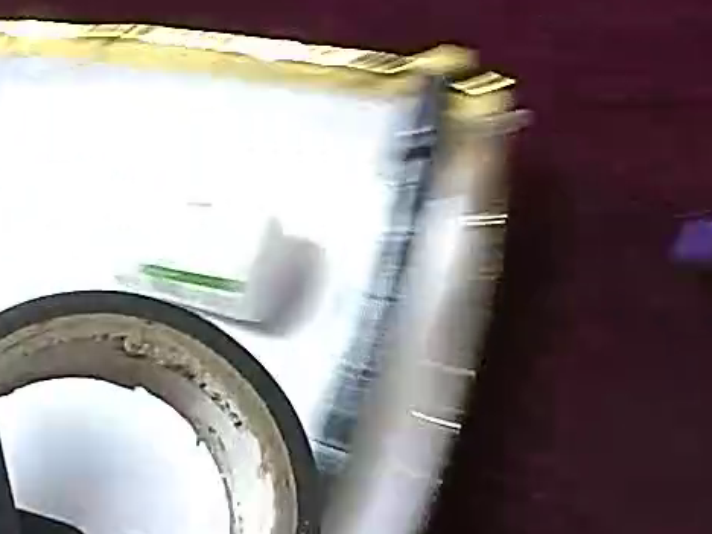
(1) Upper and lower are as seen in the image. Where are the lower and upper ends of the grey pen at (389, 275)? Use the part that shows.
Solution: (325, 471) and (437, 74)
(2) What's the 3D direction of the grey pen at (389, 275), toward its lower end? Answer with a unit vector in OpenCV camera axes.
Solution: x=-0.28, y=0.94, z=-0.20
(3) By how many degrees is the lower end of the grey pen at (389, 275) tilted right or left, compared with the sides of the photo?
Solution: 16° left
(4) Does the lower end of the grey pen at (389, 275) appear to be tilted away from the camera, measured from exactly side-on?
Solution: no
